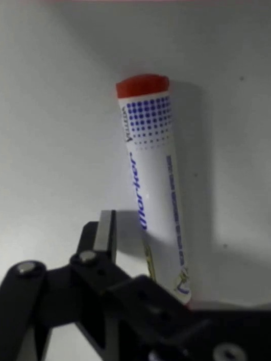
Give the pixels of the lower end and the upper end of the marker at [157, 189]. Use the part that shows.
[173, 306] and [141, 74]
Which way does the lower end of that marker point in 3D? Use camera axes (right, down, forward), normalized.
x=0.15, y=0.95, z=0.28
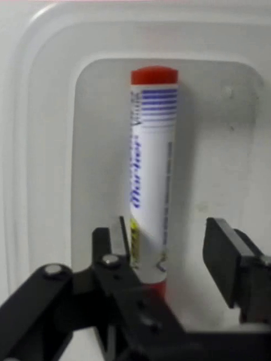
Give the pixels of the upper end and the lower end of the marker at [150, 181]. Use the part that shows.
[156, 66] and [144, 294]
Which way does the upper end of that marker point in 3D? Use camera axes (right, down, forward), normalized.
x=0.04, y=-0.97, z=-0.23
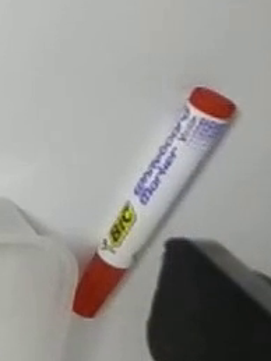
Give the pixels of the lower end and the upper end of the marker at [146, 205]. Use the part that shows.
[75, 313] and [220, 93]
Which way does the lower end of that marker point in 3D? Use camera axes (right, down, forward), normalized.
x=-0.47, y=0.80, z=0.37
